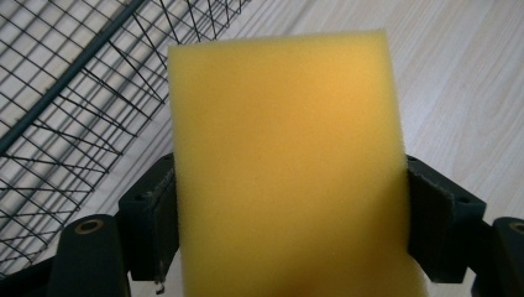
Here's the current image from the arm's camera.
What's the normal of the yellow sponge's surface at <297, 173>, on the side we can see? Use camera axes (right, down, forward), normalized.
x=0.02, y=-0.05, z=-1.00
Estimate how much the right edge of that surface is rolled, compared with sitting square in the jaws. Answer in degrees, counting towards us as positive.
-1
